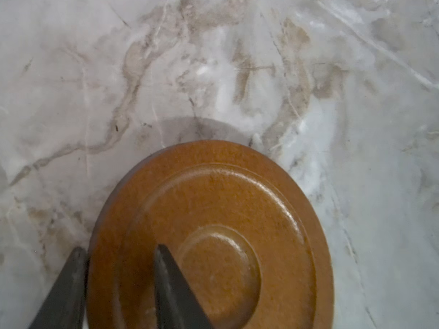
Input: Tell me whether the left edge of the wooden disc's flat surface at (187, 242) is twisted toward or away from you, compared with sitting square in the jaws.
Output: toward
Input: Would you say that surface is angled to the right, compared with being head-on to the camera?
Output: yes
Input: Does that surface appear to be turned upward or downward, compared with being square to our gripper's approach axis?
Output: up
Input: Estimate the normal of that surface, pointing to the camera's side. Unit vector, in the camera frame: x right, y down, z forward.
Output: [0.53, 0.01, -0.85]
